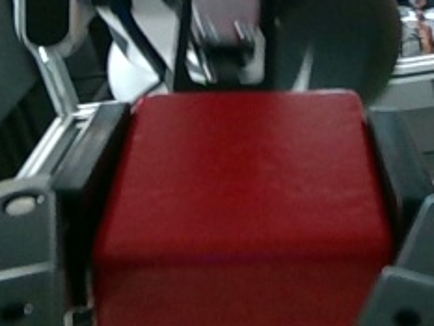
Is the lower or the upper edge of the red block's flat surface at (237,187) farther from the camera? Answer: upper
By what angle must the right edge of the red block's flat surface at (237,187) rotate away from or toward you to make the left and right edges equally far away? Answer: turn it away from me by 4°
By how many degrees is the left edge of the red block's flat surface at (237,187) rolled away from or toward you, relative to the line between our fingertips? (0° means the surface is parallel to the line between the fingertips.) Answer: 0°
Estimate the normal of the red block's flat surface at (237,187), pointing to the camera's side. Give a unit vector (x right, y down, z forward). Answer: (-0.06, -0.76, -0.65)
